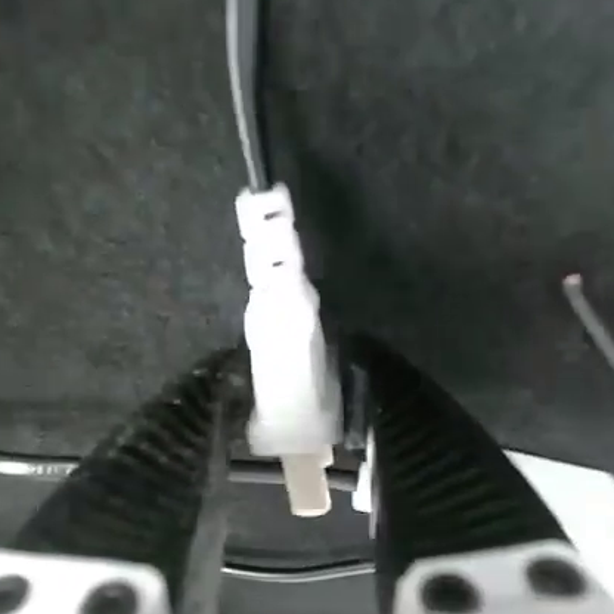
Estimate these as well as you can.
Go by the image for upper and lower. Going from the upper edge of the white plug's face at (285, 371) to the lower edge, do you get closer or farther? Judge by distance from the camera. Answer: Farther
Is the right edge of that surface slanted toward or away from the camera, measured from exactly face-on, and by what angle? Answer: Toward by 6°
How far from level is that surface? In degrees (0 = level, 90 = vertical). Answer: 18°
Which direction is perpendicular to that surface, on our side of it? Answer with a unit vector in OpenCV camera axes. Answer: [-0.06, 0.48, -0.88]
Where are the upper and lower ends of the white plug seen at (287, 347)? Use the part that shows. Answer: (263, 186) and (312, 516)
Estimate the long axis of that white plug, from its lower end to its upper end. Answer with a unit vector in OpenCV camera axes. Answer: [-0.11, -0.87, -0.48]
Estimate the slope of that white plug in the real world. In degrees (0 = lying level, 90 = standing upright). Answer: 15°
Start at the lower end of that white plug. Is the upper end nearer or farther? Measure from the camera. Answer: Nearer
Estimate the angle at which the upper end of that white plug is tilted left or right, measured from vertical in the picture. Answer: Left by 8°
